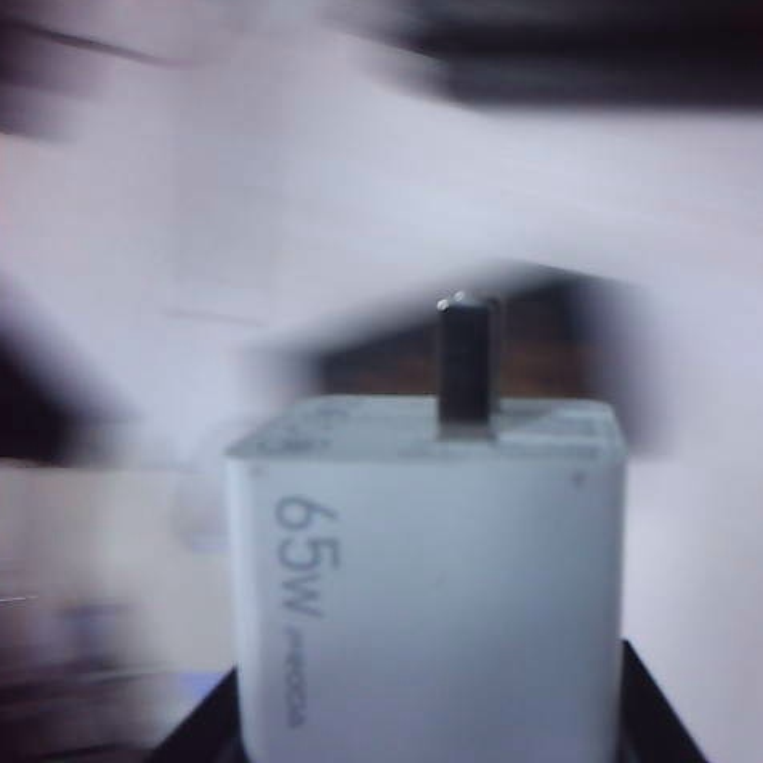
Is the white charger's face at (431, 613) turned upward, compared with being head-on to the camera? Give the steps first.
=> Normal (right, down, forward): [-0.15, 0.15, -0.98]
Result: no
